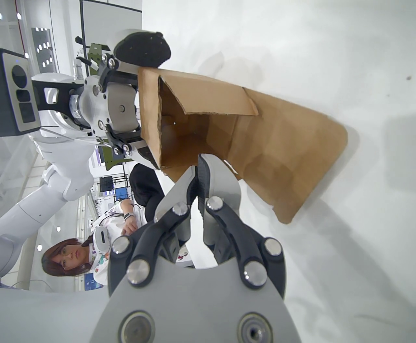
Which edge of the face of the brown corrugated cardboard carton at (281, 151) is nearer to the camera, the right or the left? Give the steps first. Normal (right, down, forward): (-0.83, 0.18, -0.52)
Result: Right
